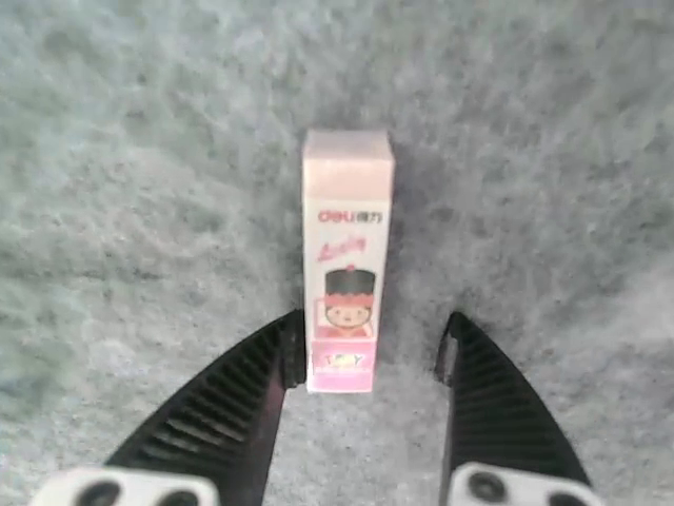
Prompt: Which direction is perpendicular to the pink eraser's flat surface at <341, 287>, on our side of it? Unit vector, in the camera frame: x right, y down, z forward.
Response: x=-0.04, y=0.64, z=-0.77

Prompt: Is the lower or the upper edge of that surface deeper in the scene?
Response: Lower.

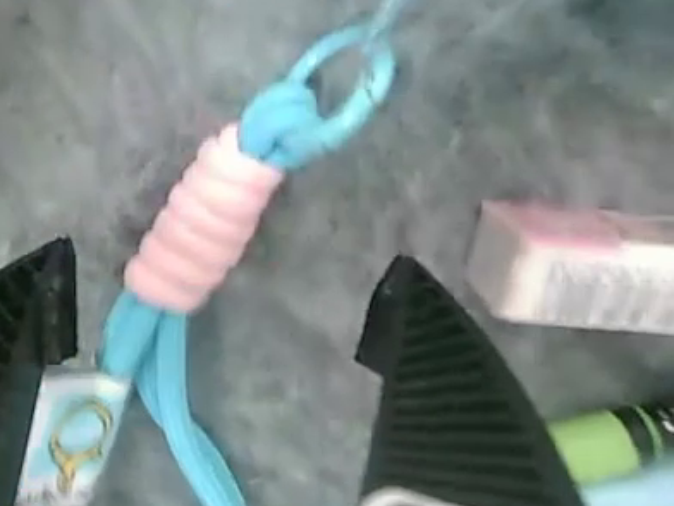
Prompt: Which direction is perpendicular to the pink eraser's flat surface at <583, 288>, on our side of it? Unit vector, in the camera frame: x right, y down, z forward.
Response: x=0.26, y=0.44, z=-0.86

